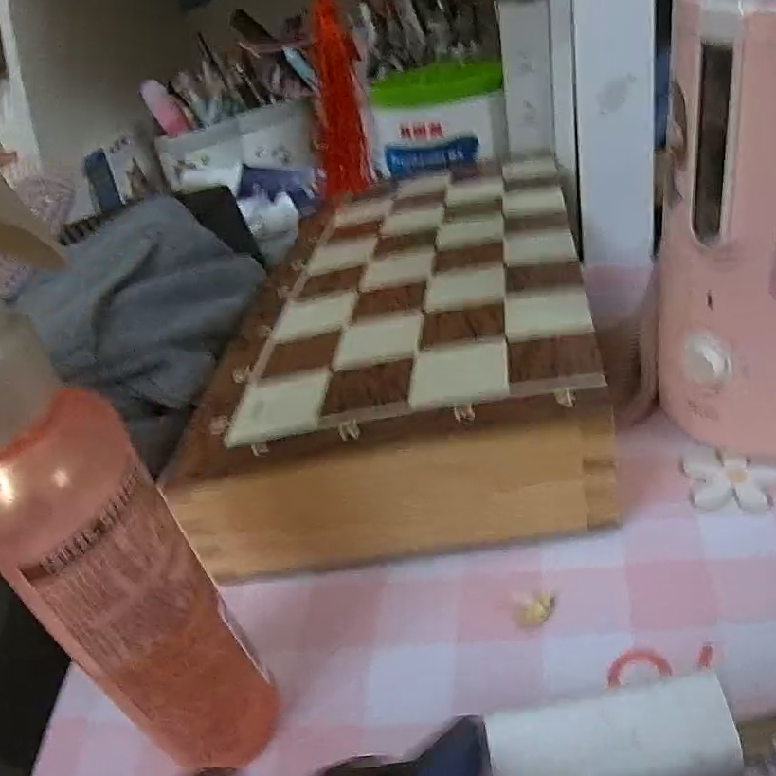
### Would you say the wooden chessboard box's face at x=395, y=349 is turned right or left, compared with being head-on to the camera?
left

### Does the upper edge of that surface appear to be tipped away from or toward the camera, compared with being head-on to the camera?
away from the camera

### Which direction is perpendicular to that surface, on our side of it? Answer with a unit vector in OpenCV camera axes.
[-0.25, -0.81, -0.53]

